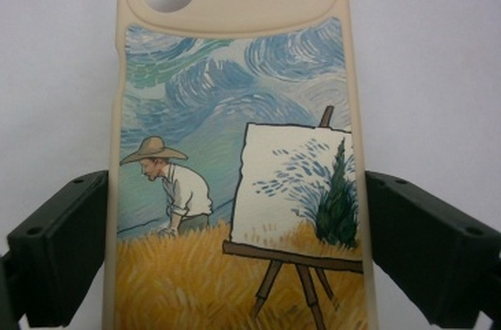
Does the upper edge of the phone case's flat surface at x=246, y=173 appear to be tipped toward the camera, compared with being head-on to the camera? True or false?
false
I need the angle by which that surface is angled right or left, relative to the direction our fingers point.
0°
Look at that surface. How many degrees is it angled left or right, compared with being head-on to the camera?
7° right
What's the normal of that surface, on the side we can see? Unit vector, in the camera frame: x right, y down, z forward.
[0.13, -0.18, -0.98]
